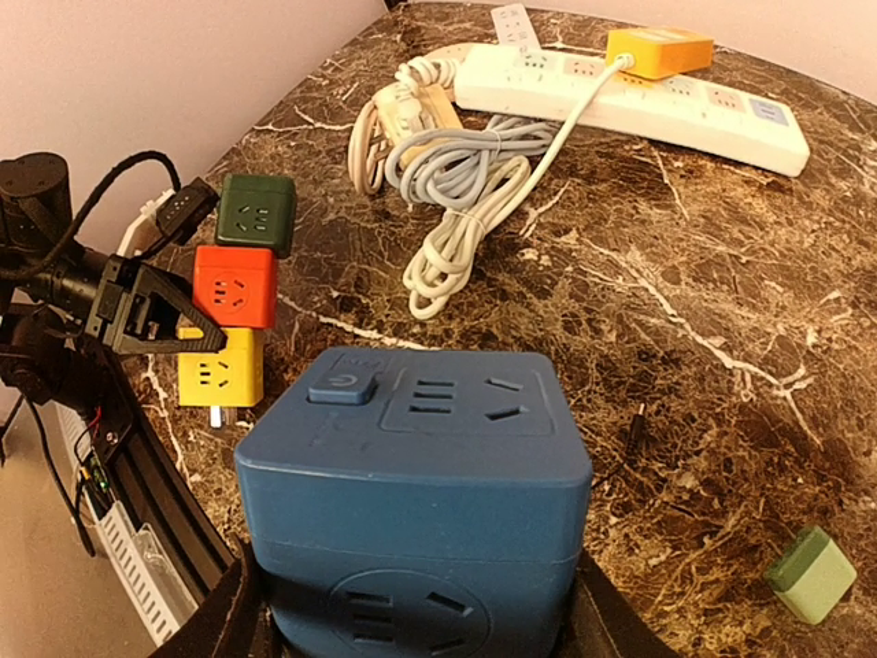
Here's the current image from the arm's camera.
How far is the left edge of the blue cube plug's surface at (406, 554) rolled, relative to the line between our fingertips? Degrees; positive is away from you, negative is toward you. 4
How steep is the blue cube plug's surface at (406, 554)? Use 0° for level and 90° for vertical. 43°.
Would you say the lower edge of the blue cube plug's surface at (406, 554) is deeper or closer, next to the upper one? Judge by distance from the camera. Deeper.
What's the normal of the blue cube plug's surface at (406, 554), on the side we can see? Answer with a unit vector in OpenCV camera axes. x=-0.05, y=0.23, z=-0.97
